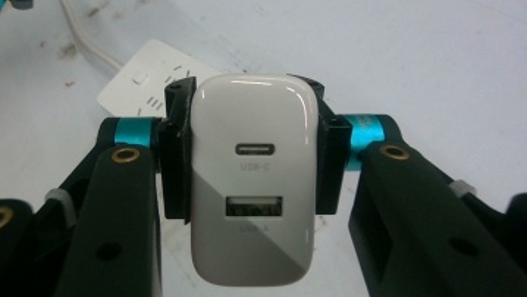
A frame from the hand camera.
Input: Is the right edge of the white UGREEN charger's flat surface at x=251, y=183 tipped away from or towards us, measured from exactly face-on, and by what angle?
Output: 3° away
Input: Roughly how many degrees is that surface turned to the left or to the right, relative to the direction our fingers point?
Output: 3° left
